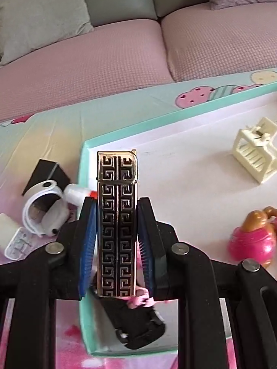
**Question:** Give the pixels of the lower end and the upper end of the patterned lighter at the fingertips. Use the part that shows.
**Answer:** 115,298 and 117,150

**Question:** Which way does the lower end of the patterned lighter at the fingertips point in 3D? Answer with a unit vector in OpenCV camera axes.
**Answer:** [0.01, 0.99, -0.12]

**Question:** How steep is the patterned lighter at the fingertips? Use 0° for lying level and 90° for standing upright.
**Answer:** 28°

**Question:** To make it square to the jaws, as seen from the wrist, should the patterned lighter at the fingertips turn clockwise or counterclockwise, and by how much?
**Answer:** turn it 1° counterclockwise

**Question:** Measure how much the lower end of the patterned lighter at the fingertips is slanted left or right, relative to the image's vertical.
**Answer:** 1° left

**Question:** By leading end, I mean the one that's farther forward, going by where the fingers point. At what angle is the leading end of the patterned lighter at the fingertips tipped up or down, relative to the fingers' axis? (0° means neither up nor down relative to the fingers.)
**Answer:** 58° up

